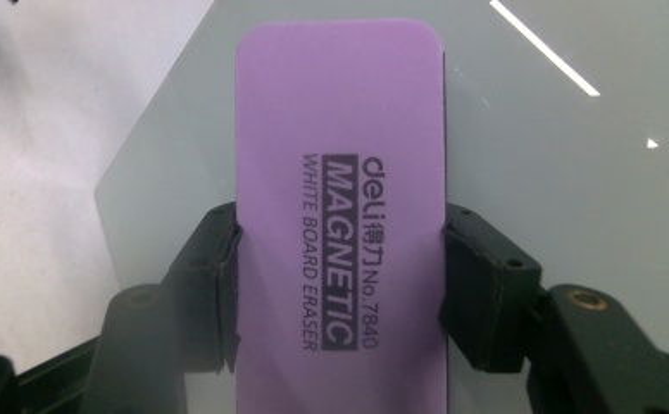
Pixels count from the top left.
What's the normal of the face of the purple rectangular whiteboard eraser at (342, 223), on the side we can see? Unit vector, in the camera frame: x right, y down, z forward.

(-0.02, 0.01, -1.00)

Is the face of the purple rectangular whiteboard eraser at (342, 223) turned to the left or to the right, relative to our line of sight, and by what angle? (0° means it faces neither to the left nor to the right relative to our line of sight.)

0°.

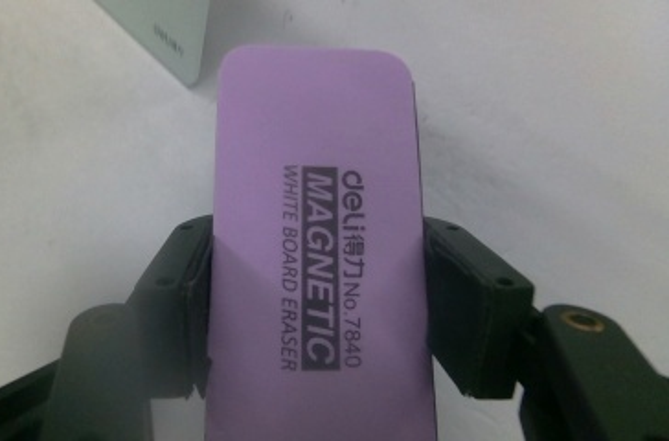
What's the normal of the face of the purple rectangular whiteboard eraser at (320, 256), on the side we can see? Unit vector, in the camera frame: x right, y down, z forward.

(0.15, -0.16, -0.98)

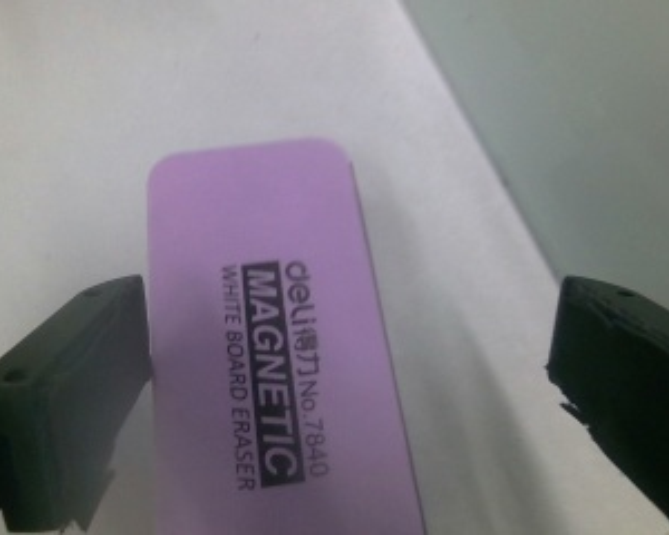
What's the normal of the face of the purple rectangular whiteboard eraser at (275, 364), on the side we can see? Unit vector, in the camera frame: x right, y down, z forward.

(0.01, -0.37, -0.93)

